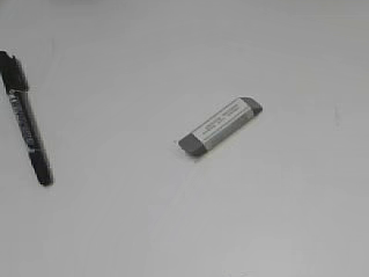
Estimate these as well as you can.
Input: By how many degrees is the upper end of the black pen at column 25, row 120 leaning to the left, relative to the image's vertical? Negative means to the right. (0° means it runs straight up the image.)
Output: 17
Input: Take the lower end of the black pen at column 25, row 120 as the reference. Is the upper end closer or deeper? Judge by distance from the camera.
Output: Deeper
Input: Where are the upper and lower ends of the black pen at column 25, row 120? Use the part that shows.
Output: column 4, row 51 and column 46, row 185
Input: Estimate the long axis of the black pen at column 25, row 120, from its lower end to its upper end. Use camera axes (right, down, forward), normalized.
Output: [-0.31, -0.71, 0.64]
